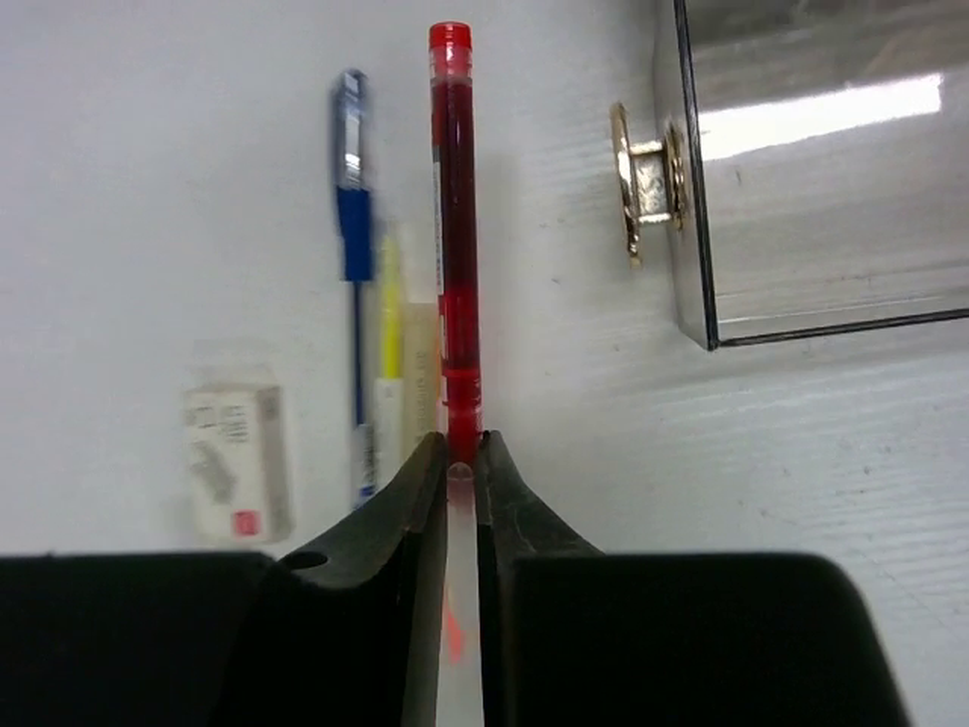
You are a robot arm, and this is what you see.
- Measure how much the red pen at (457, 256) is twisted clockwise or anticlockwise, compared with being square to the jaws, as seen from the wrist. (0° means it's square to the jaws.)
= Anticlockwise by 2 degrees
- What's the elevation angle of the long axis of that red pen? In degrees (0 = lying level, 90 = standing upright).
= 3 degrees
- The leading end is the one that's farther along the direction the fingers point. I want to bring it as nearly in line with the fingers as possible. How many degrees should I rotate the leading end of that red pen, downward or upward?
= Turn it down by 49 degrees
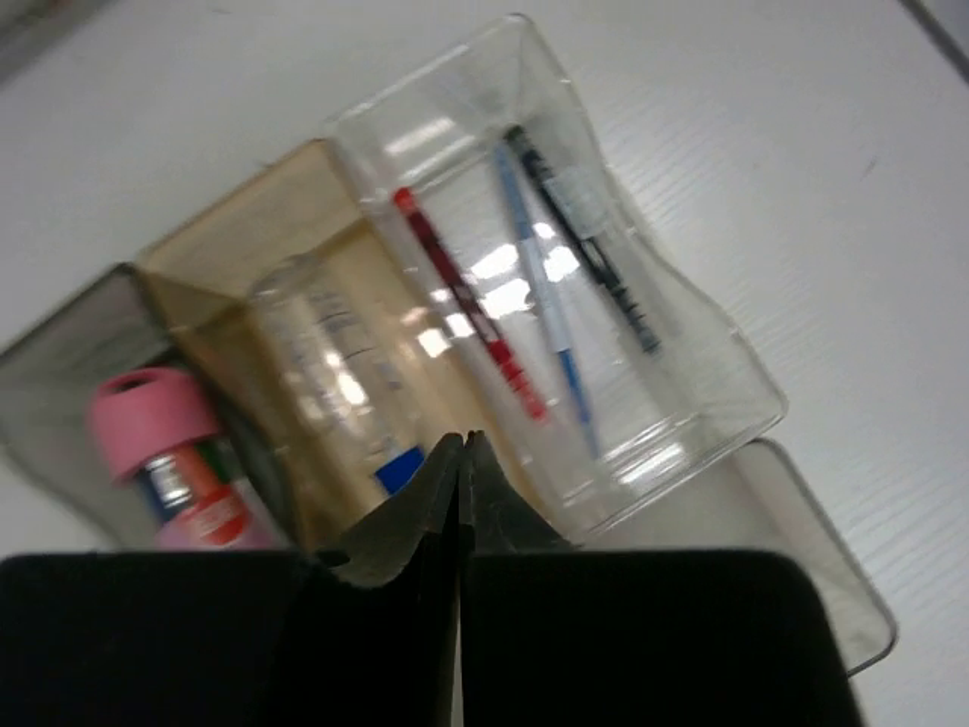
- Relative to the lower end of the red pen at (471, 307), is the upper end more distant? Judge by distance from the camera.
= Yes
